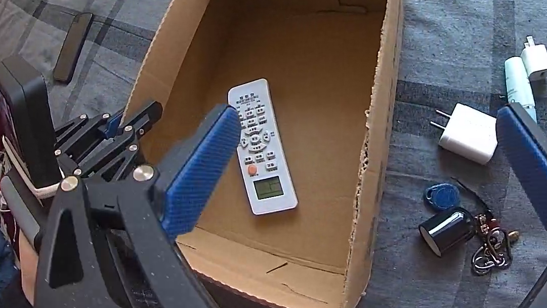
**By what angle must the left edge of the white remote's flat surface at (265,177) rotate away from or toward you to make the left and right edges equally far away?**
Turn it 24° toward me

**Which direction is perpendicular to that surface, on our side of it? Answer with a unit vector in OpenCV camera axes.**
[-0.37, -0.06, -0.93]

